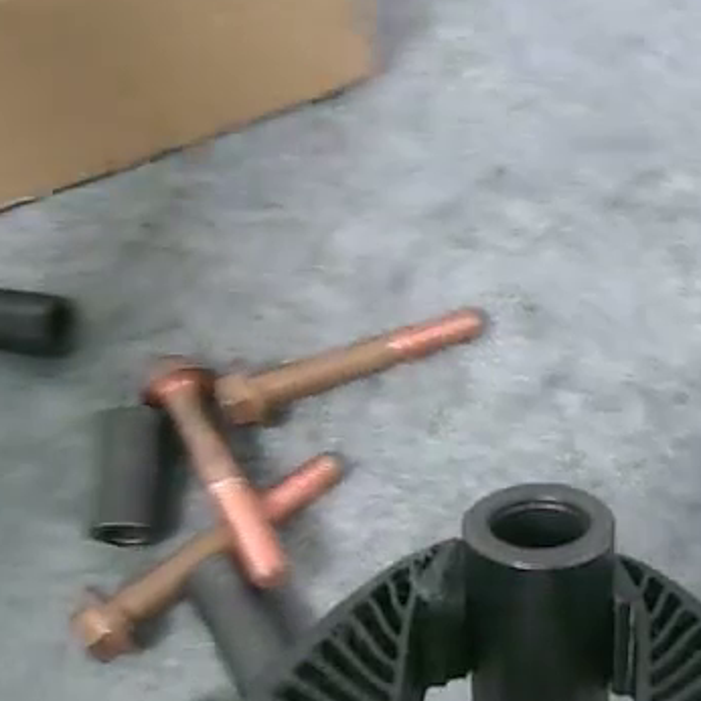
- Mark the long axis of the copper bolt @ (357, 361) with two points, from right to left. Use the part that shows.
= (485, 317) and (219, 407)
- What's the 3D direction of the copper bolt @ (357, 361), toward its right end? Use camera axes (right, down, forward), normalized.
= [0.94, -0.33, 0.07]
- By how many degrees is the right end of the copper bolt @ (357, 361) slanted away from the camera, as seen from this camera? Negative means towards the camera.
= 4
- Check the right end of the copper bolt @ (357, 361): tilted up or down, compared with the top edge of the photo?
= Up.
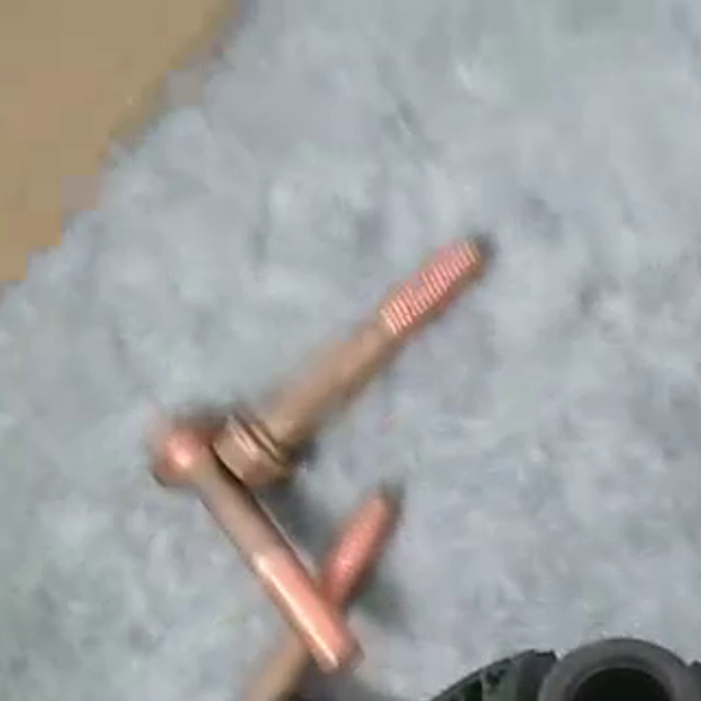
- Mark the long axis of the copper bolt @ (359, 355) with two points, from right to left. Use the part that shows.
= (480, 241) and (233, 474)
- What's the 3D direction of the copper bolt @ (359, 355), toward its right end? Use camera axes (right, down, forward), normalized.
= [0.71, -0.70, -0.09]
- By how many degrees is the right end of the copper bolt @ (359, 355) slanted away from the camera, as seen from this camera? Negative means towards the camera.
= -5
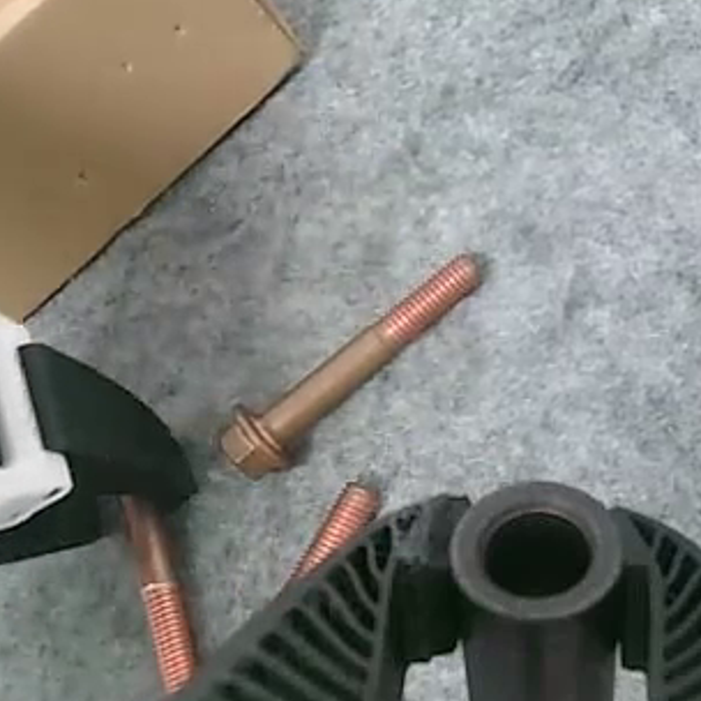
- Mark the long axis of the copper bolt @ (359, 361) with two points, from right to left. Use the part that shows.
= (478, 263) and (234, 464)
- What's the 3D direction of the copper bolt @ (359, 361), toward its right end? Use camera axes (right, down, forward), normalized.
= [0.76, -0.65, -0.04]
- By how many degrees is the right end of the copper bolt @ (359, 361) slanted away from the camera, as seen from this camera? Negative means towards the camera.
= -2
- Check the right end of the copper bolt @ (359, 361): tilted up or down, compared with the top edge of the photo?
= Up.
